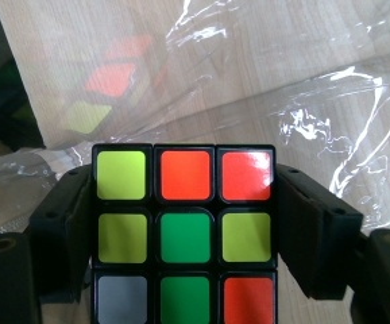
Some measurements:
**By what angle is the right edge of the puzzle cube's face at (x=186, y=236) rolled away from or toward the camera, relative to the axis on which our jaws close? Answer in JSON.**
{"direction": "none", "degrees": 0}

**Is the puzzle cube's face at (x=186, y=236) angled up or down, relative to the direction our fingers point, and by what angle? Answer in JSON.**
{"direction": "up", "degrees": 25}

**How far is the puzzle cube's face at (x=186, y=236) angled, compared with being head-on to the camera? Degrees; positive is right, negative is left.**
6

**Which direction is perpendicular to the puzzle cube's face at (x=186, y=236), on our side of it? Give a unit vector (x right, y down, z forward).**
(0.14, -0.13, -0.98)

